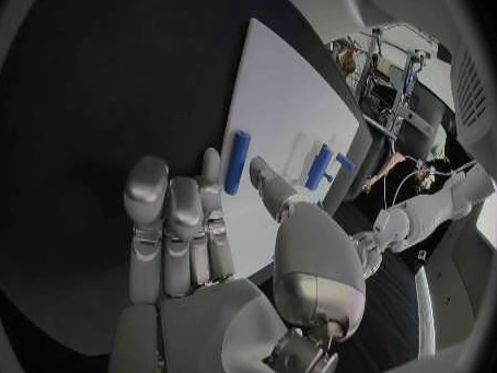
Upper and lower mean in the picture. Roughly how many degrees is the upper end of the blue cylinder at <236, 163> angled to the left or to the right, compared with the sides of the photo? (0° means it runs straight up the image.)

13° right

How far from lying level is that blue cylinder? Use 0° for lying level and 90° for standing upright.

0°

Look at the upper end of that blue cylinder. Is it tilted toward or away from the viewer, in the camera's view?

Toward

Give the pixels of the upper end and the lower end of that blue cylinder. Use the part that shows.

<244, 132> and <229, 194>

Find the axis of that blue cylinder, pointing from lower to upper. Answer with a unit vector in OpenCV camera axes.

[0.30, -0.82, -0.49]

